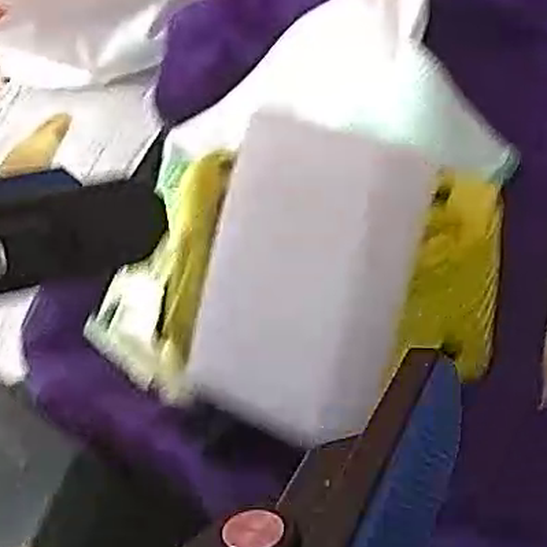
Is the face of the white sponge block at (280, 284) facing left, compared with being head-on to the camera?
Yes
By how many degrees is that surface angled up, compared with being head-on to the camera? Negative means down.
2
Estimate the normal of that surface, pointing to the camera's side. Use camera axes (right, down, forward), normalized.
(-0.62, -0.03, -0.78)
